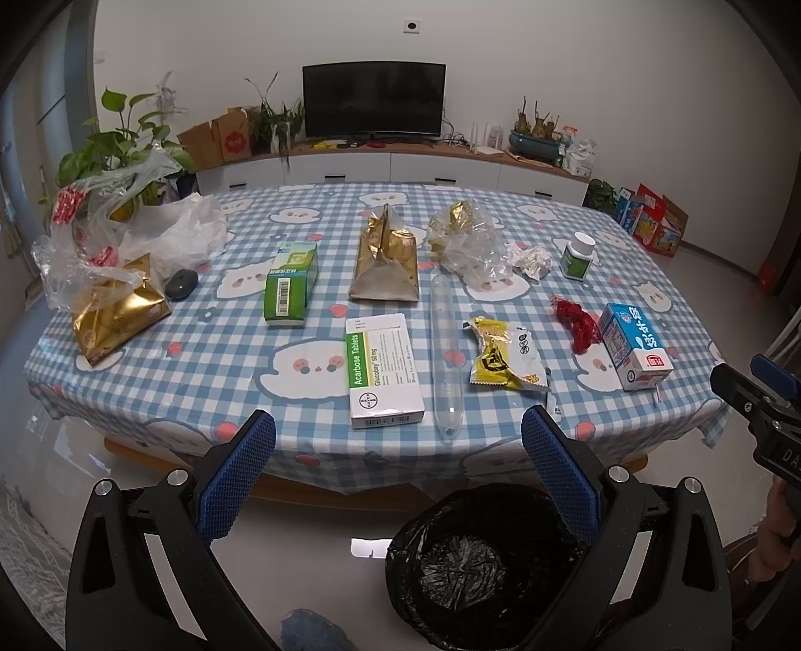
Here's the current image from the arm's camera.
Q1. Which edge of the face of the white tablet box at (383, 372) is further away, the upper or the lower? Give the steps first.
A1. Normal (right, down, forward): (0.05, -0.68, -0.73)
Result: upper

